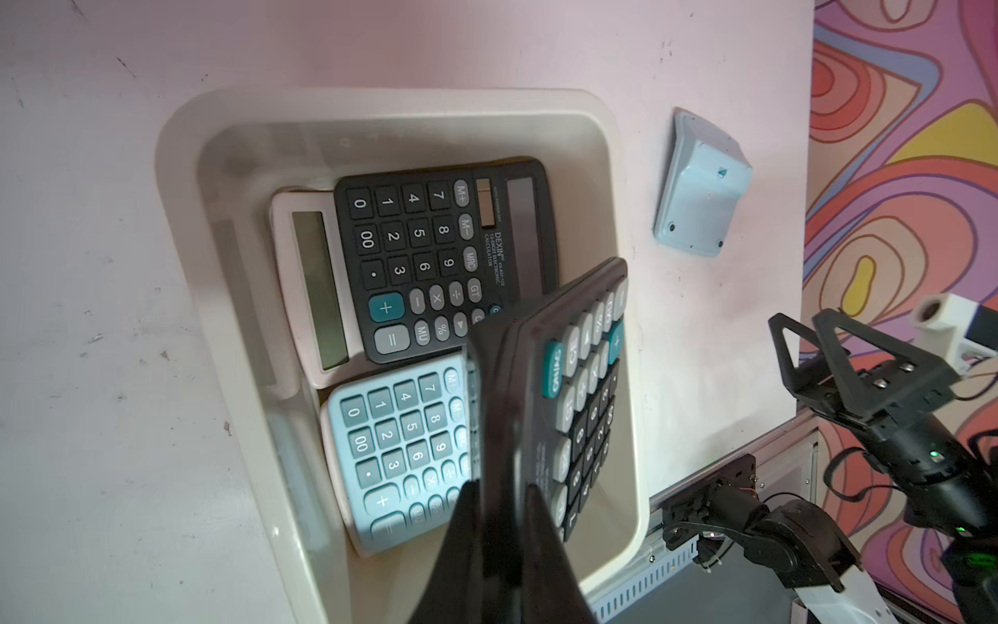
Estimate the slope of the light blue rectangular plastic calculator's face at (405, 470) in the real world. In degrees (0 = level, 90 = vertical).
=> 3°
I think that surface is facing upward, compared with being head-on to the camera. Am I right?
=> No
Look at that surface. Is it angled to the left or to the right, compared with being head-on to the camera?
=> To the right
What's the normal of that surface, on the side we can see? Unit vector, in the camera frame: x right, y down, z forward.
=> [0.38, 0.16, -0.91]
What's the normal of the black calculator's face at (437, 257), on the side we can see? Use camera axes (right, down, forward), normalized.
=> [0.33, 0.17, -0.93]
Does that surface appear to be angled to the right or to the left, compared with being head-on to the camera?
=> To the right
